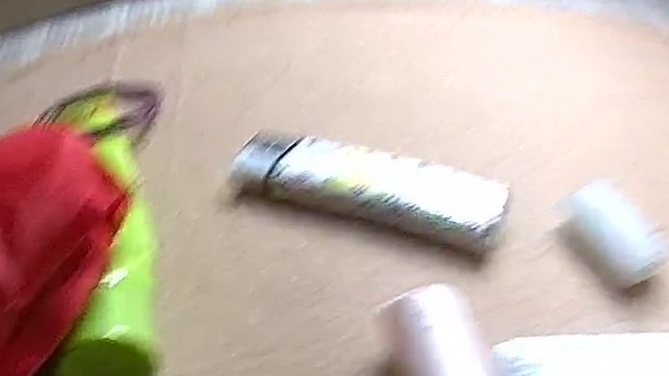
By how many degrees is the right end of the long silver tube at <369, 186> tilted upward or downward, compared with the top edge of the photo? Down by 14 degrees.
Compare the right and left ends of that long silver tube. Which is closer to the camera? Right.
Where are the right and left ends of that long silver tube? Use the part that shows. <504, 227> and <231, 160>
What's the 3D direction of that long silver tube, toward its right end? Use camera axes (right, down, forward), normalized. [0.93, 0.16, -0.33]
